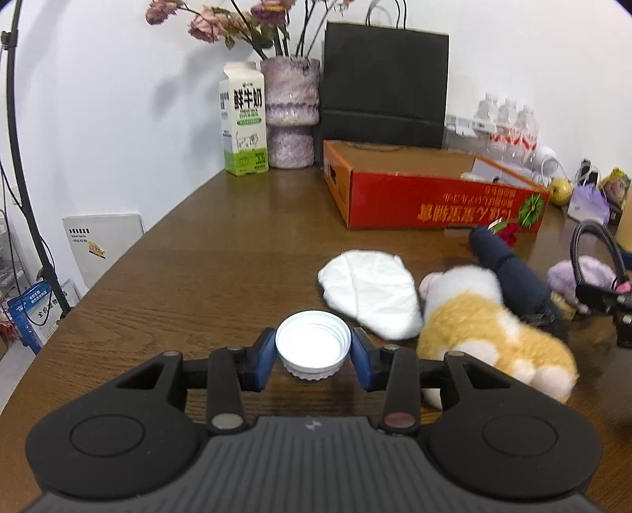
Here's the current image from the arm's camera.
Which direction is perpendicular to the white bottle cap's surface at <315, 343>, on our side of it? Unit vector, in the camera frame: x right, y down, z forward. [0.06, -0.79, -0.62]
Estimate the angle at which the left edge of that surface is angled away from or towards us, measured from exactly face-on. towards by 4 degrees
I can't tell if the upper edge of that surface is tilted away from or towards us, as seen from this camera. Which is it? away
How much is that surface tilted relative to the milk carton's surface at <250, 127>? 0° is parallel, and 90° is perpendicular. 82 degrees
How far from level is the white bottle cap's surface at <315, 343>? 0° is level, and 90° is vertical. 7 degrees
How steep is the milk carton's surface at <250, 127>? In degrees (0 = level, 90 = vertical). 89 degrees
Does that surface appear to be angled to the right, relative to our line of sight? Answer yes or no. yes
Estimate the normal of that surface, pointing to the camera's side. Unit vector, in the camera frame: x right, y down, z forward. [0.56, 0.42, -0.72]
